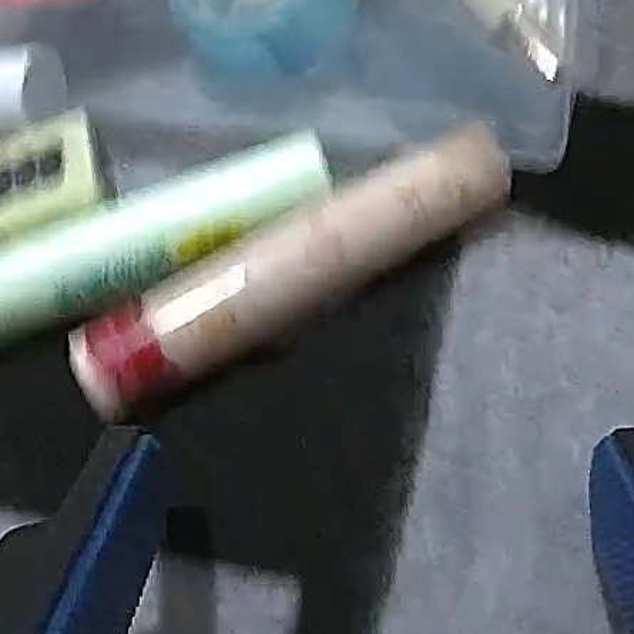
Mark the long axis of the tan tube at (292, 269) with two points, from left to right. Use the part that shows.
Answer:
(80, 385) and (505, 152)
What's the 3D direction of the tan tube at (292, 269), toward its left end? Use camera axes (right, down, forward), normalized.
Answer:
x=-0.86, y=0.49, z=-0.17
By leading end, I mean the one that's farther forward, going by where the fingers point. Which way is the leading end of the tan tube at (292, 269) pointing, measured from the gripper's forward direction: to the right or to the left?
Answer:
right
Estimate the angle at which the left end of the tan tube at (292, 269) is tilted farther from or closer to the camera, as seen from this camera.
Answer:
11° closer
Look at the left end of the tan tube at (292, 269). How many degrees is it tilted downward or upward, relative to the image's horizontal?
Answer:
29° down
